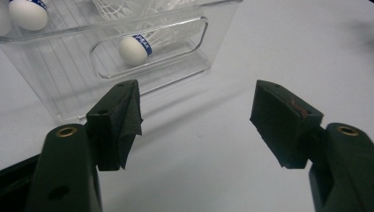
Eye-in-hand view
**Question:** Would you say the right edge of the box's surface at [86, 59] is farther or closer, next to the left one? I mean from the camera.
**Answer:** Farther

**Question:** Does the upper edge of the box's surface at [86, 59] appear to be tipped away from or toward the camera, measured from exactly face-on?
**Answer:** Toward the camera

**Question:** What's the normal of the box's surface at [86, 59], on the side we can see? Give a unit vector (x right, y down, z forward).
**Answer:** (0.54, 0.79, -0.30)

